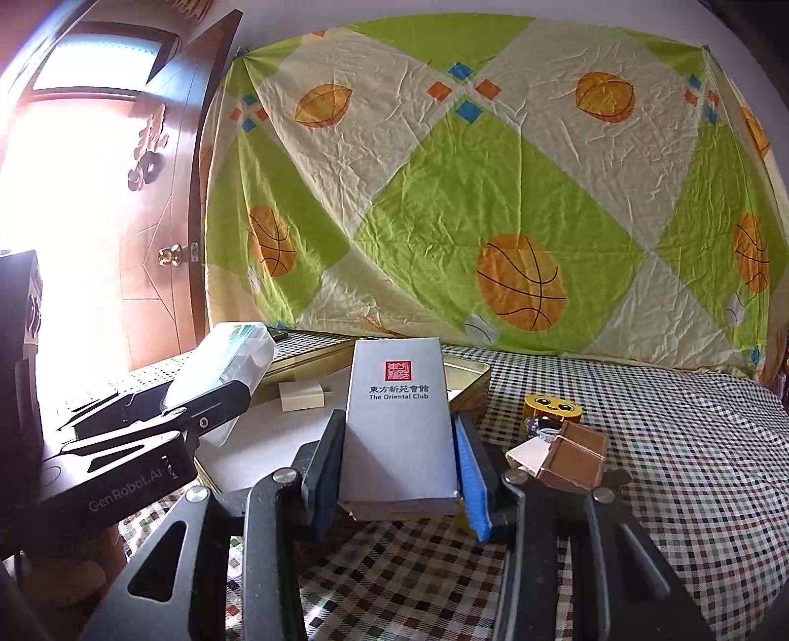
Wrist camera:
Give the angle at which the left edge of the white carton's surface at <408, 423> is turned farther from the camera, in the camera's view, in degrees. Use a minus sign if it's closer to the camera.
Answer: 3
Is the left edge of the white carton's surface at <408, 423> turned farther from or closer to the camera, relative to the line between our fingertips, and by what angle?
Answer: farther from the camera by 4°
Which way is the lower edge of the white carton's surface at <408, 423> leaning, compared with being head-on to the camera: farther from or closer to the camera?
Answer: closer to the camera
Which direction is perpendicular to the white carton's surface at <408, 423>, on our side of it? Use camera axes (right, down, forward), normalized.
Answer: [-0.08, -0.75, -0.65]
